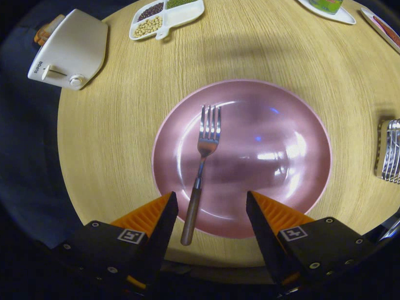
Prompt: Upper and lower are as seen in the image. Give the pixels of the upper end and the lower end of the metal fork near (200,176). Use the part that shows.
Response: (215,106) and (185,245)

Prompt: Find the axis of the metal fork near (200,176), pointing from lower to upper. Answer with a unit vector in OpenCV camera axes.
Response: (0.19, -0.97, 0.15)

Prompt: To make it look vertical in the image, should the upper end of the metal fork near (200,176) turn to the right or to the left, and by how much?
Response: Turn it to the left by 12 degrees

